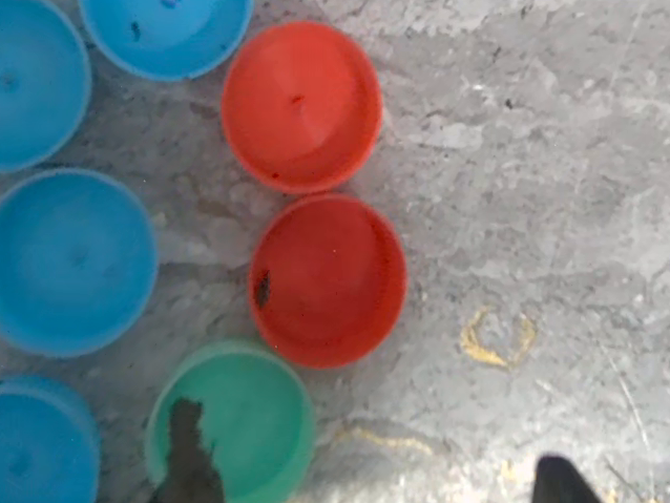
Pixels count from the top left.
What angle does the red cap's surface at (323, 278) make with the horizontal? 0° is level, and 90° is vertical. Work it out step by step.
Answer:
Normal (right, down, forward): (0.08, 0.12, -0.99)
Up: (0.17, 0.18, -0.97)
Result: 6 degrees
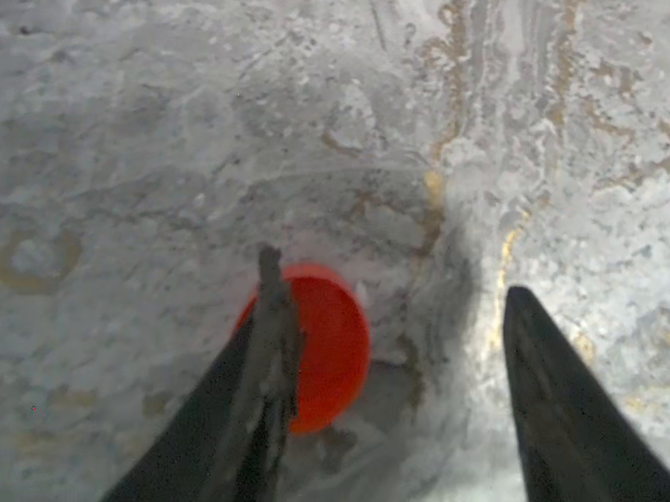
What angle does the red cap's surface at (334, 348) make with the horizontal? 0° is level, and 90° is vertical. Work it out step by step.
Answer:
Normal (right, down, forward): (-0.17, 0.25, -0.95)
Up: (0.07, 0.29, -0.96)
Result: 14 degrees
